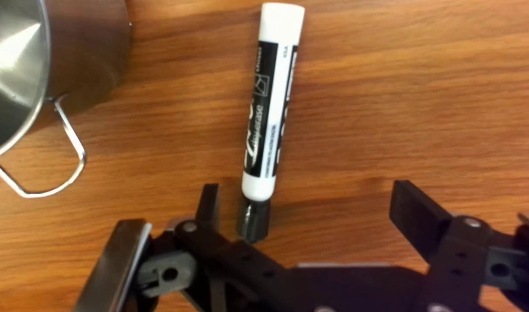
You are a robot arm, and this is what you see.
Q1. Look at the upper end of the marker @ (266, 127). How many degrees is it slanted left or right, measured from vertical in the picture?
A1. right by 8 degrees

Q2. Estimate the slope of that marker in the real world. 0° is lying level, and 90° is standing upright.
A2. 1 degree

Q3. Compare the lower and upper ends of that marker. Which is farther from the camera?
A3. lower

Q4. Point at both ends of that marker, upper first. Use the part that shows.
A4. (284, 3) and (250, 242)

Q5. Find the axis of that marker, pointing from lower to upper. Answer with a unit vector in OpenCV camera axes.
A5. [0.13, -0.92, -0.37]

